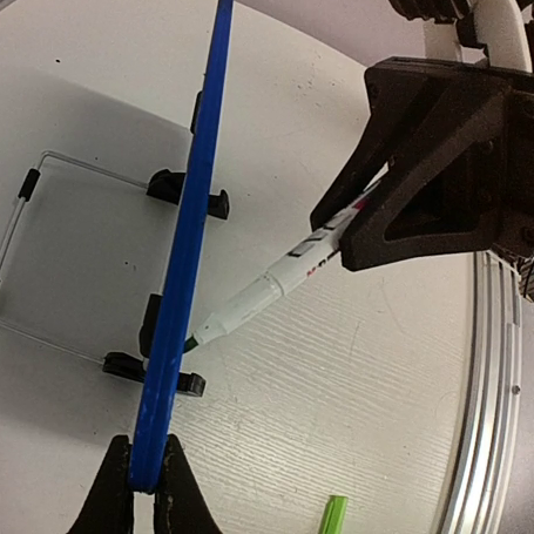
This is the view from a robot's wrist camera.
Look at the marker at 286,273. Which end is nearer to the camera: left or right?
The left end
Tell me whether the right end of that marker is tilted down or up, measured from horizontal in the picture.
Up
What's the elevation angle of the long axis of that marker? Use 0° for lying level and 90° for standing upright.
20 degrees
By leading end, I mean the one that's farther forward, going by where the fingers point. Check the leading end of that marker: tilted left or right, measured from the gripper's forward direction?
Right
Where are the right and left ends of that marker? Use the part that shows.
381,187 and 185,352
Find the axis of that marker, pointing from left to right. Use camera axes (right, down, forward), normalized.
[0.76, -0.61, 0.25]
